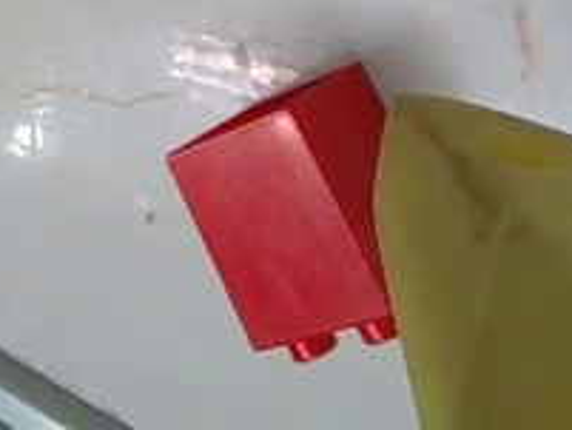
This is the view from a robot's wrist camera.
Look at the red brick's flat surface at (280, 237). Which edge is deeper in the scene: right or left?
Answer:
left
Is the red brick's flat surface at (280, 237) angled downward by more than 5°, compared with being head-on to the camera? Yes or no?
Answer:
yes
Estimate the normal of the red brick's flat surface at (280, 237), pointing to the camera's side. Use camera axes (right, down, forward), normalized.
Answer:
(-0.46, 0.35, -0.82)
